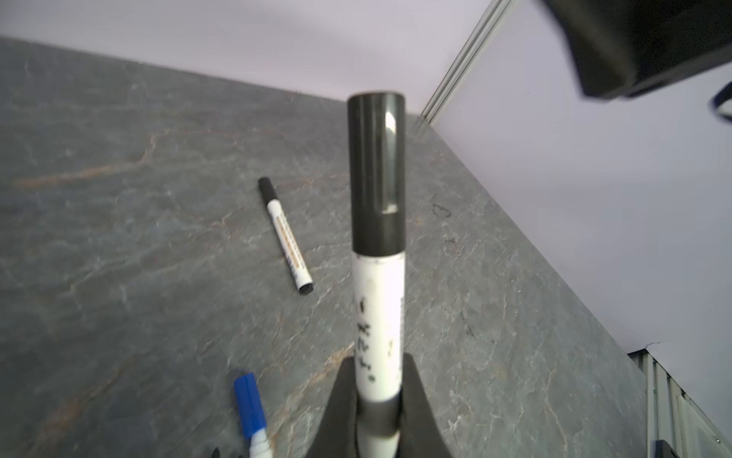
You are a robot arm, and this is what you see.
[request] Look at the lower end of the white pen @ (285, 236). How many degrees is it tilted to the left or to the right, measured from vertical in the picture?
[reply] 22° to the right
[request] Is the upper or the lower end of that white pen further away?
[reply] the upper end
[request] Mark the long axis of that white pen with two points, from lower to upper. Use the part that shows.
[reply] (308, 293) and (262, 177)
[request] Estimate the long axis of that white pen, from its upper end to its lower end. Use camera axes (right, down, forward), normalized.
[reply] [0.47, 0.78, -0.42]
